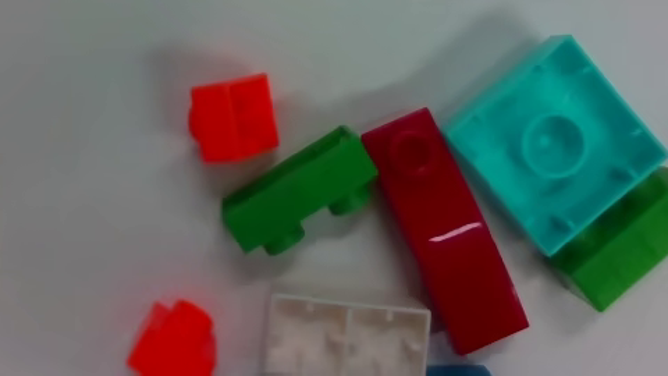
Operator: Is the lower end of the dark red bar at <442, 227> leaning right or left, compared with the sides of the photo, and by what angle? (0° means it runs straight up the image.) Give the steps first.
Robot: Ends: lower <496, 343>; upper <393, 121>
Result: 25 degrees right
